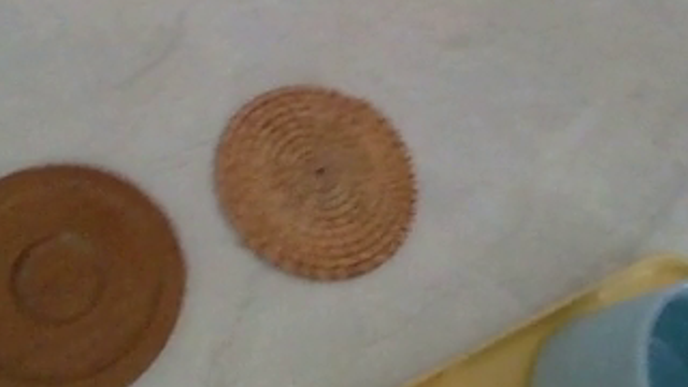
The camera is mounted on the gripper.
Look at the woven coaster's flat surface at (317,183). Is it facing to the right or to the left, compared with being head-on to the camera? Right
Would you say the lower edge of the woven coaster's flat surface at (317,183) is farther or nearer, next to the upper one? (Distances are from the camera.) Nearer
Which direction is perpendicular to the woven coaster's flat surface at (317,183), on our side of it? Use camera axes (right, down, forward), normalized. [0.29, -0.39, -0.87]
